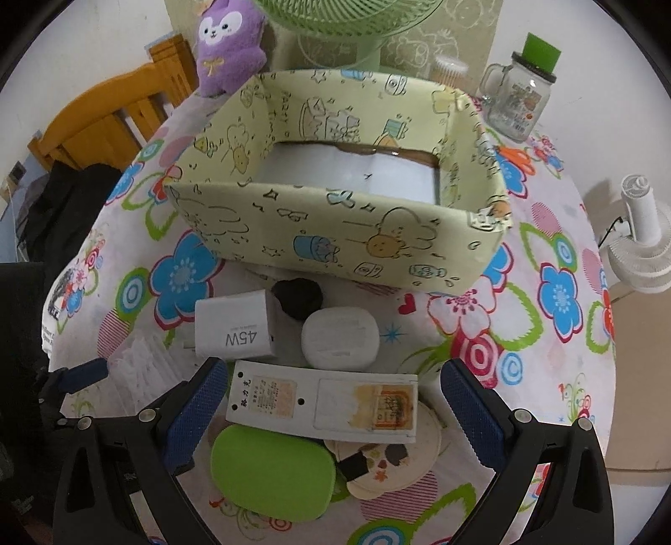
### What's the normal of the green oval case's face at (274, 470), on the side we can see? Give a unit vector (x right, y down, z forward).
(-0.02, -0.41, -0.91)

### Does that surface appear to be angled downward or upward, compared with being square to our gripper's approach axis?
Upward.

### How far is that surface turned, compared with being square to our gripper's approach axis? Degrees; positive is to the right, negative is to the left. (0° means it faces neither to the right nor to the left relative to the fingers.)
-2

